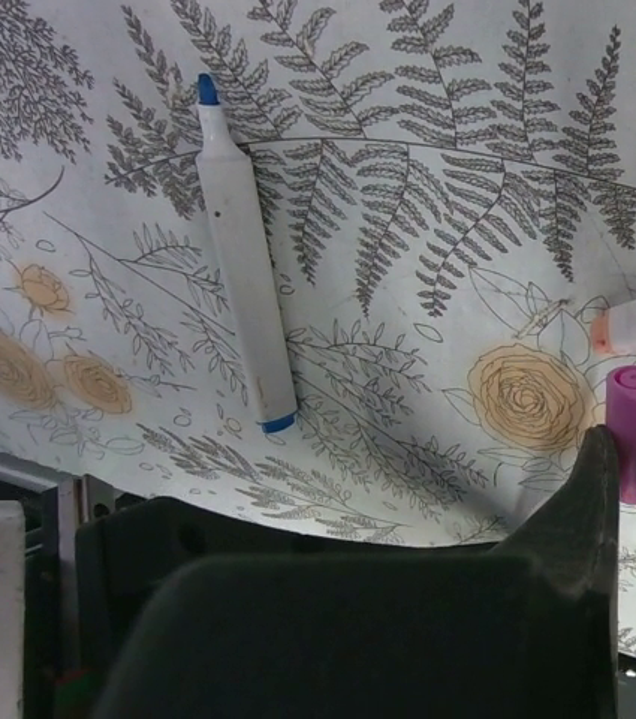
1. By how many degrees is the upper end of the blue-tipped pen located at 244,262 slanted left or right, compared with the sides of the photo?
left by 12 degrees
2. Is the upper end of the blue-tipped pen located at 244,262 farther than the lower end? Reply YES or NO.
NO
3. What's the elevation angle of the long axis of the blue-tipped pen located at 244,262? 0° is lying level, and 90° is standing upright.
1 degree
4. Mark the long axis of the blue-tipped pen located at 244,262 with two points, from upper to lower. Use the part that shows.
204,74 and 280,431
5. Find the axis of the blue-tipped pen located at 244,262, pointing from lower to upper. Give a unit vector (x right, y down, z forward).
[-0.12, -0.82, -0.56]
